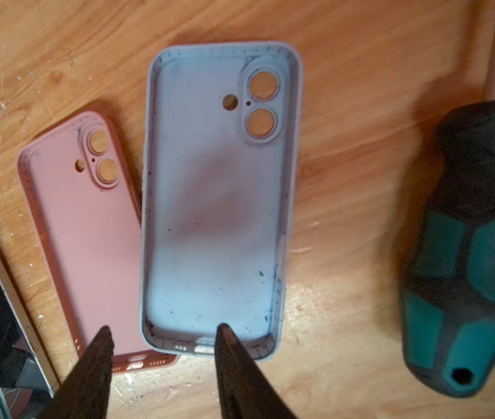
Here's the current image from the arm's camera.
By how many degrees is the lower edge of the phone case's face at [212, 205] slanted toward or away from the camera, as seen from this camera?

Away by 5 deg

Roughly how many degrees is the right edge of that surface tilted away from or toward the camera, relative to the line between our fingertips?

Toward by 10 deg

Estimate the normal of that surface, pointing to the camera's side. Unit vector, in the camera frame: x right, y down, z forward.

(0.17, 0.10, -0.98)

